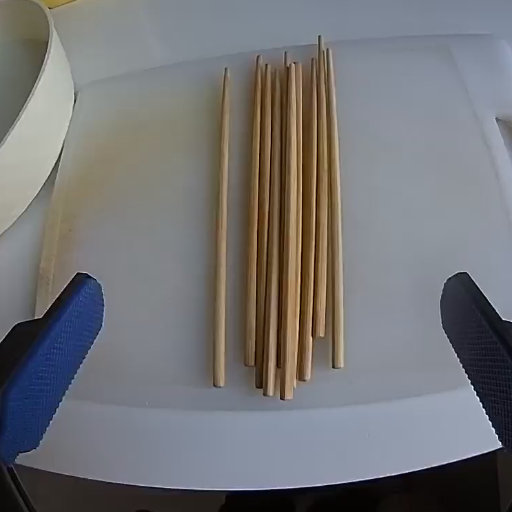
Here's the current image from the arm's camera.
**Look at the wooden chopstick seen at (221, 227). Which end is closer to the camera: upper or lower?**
lower

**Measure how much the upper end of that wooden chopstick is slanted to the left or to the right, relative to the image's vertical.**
right by 2°

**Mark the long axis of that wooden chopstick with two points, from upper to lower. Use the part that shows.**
(228, 67) and (219, 387)

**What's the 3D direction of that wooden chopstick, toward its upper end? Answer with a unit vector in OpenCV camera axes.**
x=-0.01, y=-0.95, z=0.30

